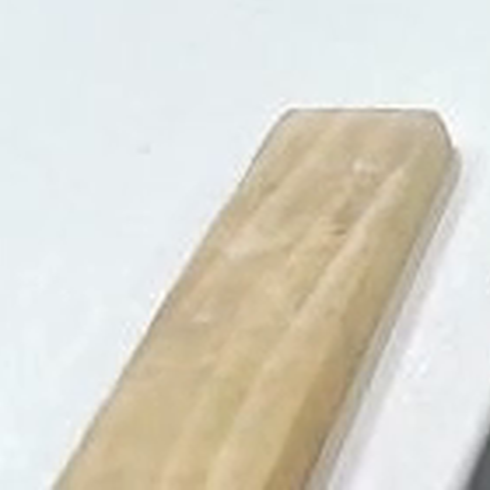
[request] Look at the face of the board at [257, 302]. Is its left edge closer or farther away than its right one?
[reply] farther away
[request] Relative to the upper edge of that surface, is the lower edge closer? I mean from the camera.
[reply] yes
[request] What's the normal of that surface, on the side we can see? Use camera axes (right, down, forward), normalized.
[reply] [-0.31, -0.57, -0.76]
